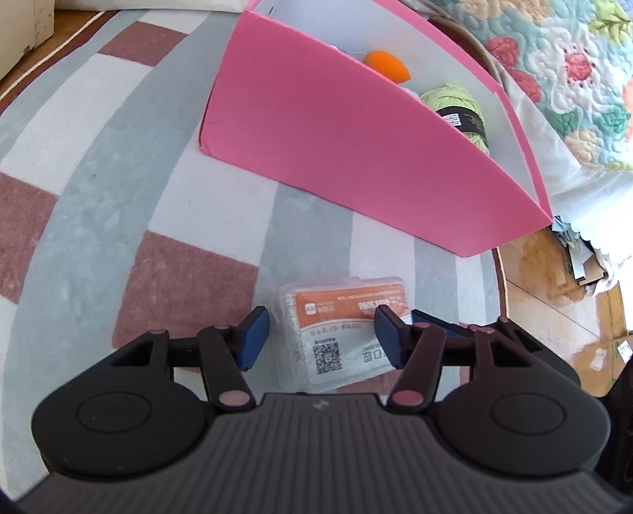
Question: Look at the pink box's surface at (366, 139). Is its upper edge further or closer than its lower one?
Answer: closer

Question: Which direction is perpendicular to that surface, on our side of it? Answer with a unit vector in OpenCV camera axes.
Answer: (-0.11, 0.92, -0.38)

